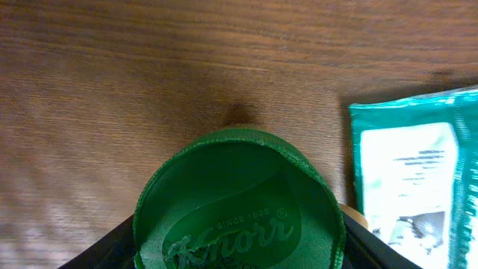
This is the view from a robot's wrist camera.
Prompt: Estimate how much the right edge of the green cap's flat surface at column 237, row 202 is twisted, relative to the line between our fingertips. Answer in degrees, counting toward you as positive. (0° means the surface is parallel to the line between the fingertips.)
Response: 1

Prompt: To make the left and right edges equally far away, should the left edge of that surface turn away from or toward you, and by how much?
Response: Turn it 2° toward me.

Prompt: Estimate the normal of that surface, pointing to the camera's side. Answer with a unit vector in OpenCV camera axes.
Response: (-0.03, 0.03, -1.00)

